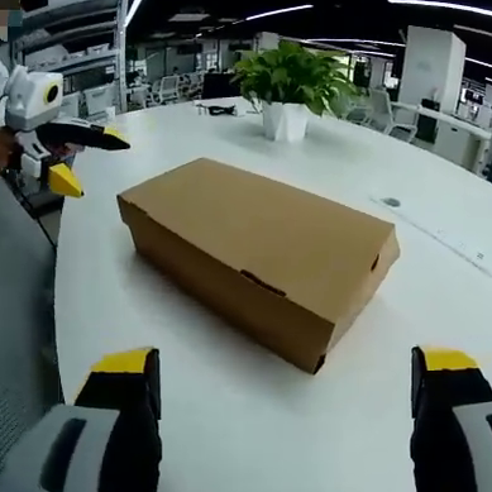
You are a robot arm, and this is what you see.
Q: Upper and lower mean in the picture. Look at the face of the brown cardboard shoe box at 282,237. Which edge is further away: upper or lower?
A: upper
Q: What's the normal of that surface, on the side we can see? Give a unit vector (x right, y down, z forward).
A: x=-0.04, y=-0.78, z=-0.63
